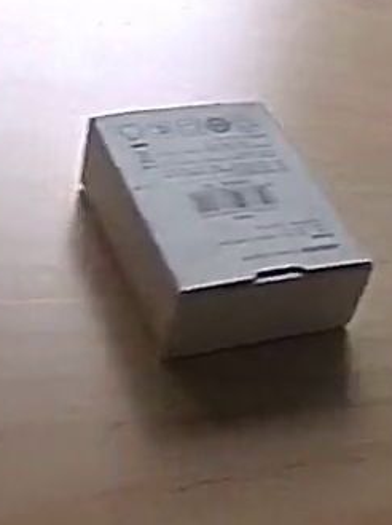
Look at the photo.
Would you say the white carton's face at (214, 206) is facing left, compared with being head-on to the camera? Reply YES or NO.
NO
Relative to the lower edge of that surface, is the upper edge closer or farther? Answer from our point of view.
farther
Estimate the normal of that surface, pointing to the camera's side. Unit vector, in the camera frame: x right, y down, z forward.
[0.19, -0.72, -0.67]
